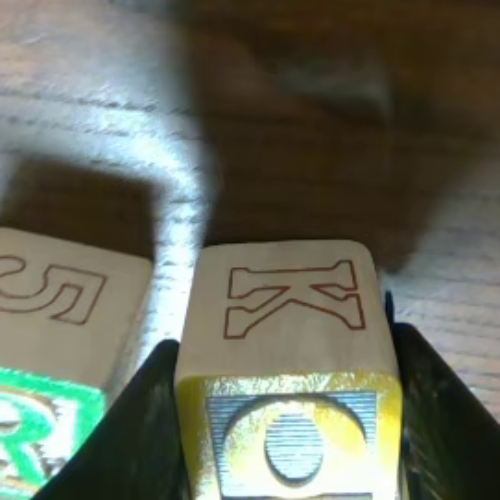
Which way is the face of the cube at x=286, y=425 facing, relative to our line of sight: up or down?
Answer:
down
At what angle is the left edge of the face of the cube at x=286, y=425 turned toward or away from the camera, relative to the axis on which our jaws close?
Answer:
0 degrees
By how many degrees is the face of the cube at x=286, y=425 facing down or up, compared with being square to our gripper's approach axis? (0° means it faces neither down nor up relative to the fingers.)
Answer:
up by 8 degrees
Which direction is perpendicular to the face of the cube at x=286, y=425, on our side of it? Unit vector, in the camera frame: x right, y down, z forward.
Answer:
[-0.05, 0.41, -0.91]
